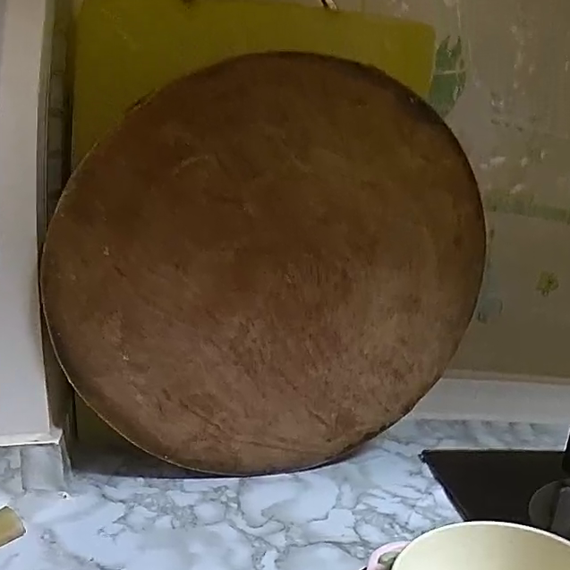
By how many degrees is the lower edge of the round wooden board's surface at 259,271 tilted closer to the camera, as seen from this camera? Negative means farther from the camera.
-15
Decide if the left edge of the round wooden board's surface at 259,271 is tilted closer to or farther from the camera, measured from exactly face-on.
closer
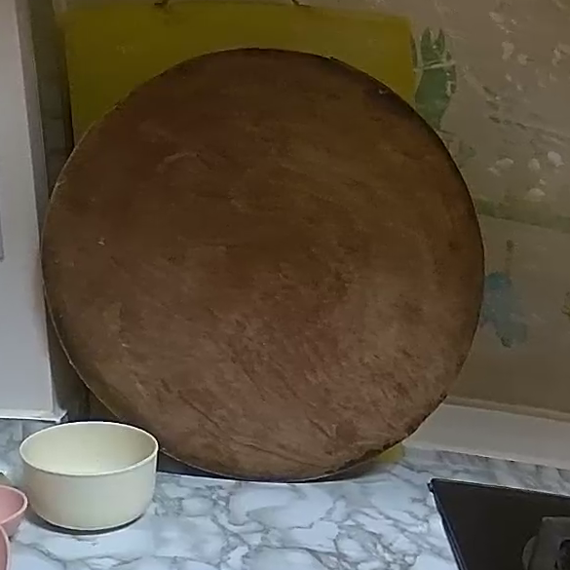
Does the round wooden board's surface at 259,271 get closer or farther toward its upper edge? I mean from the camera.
closer
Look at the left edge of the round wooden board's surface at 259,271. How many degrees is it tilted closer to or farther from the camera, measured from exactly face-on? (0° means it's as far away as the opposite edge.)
6 degrees closer
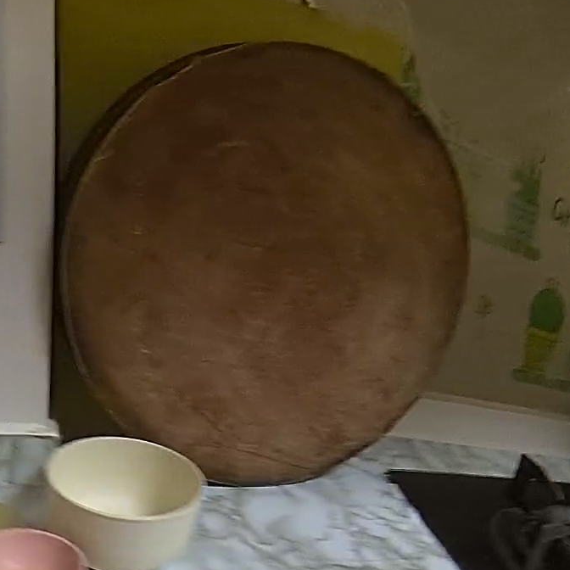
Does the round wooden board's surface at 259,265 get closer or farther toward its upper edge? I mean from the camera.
closer
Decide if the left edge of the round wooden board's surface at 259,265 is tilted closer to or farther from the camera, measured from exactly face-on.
closer
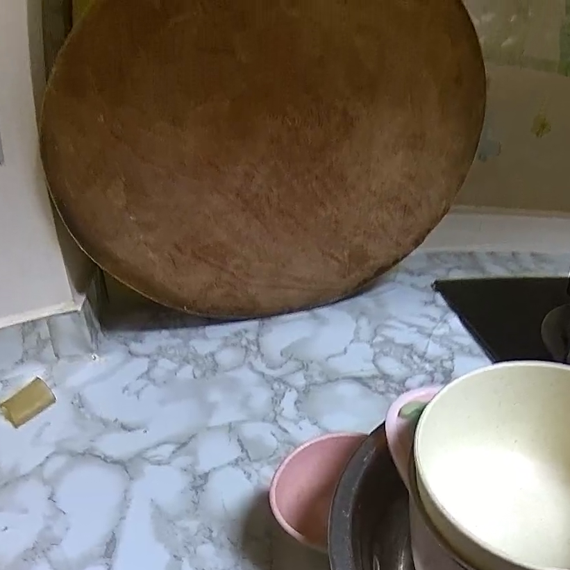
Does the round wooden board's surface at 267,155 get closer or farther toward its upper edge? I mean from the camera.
closer
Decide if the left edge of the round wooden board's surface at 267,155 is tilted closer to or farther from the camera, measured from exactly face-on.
closer
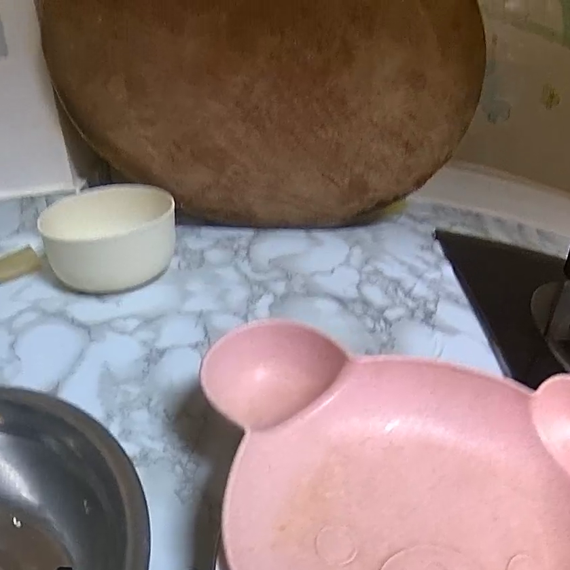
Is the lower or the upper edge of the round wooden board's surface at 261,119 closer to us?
upper
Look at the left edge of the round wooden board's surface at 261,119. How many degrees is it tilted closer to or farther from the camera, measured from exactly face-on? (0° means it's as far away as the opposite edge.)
8 degrees closer
